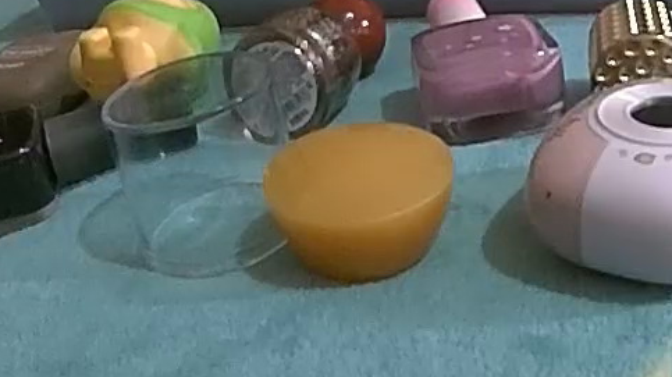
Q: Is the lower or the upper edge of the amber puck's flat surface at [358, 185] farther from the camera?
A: the upper edge
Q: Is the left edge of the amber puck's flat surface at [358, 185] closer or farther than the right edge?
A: farther
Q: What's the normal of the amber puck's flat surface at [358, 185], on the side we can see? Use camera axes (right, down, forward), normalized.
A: x=-0.15, y=-0.80, z=-0.58
